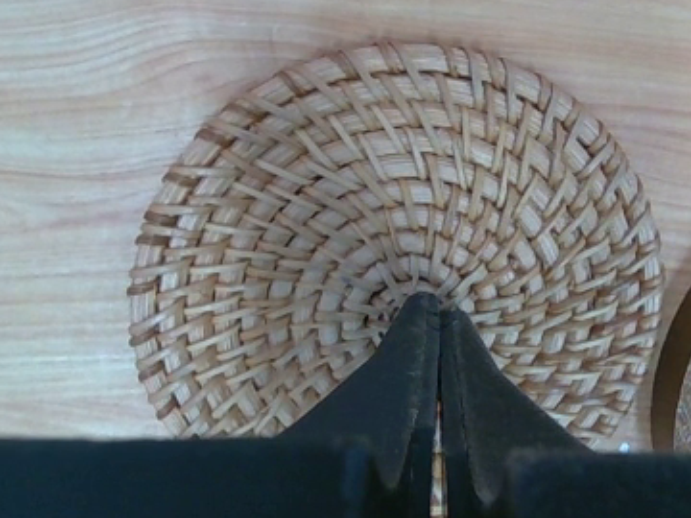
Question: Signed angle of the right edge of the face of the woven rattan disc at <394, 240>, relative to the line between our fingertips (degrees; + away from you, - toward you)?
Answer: 10

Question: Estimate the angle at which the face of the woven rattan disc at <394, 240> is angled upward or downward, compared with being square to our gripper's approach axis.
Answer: 36° up

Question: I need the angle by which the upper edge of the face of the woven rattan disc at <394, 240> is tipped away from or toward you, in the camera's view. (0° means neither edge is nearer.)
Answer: 15° toward

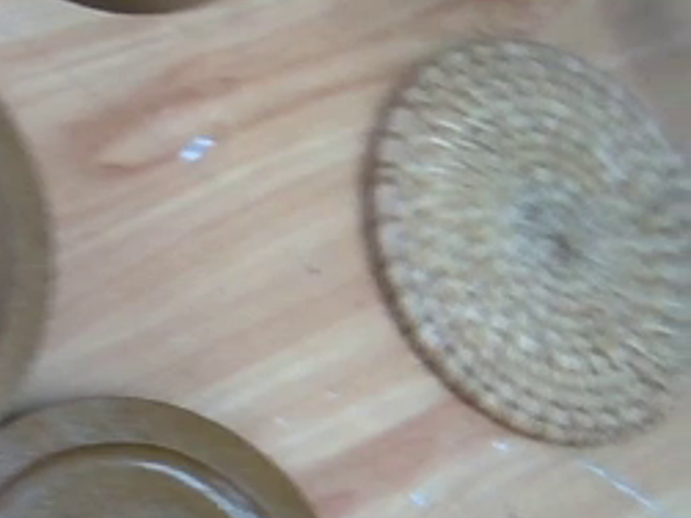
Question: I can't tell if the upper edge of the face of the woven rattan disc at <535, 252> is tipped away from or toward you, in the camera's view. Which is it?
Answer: away

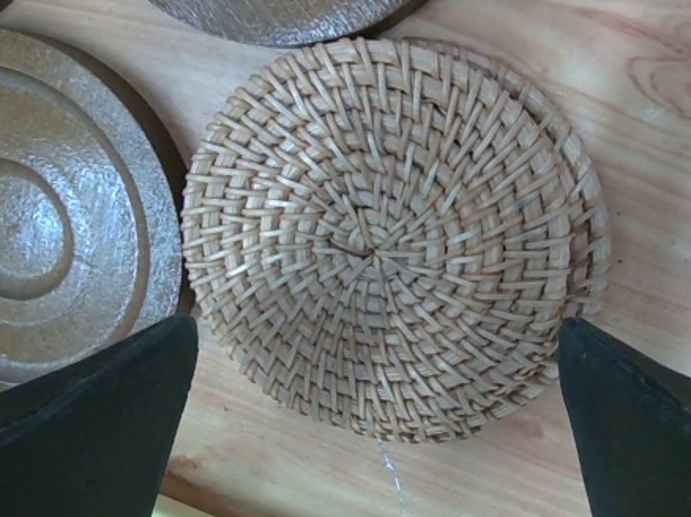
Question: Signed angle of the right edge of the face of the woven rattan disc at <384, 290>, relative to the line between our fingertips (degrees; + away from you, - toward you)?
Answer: -9

